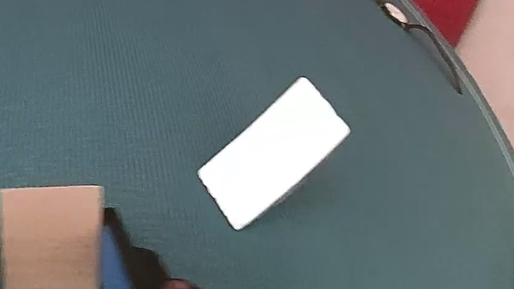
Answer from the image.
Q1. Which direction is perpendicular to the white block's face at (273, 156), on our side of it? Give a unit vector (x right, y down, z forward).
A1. [-0.10, -0.15, -0.98]

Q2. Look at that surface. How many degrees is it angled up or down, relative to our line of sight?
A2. 7 degrees up.

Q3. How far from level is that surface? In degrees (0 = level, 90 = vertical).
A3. 45 degrees.

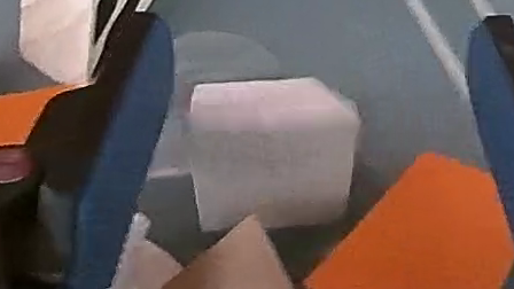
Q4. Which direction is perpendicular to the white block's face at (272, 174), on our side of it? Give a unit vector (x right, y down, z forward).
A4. [0.05, 0.67, -0.74]

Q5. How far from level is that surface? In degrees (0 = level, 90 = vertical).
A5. 64 degrees.

